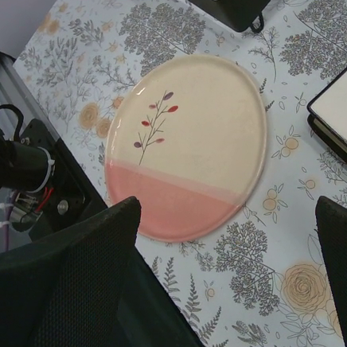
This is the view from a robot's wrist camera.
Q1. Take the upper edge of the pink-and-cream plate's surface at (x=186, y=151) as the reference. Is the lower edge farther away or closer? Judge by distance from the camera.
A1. closer

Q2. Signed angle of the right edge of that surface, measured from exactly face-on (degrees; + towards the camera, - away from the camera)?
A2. 34

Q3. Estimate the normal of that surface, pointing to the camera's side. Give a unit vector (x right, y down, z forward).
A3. x=-0.57, y=-0.24, z=-0.79

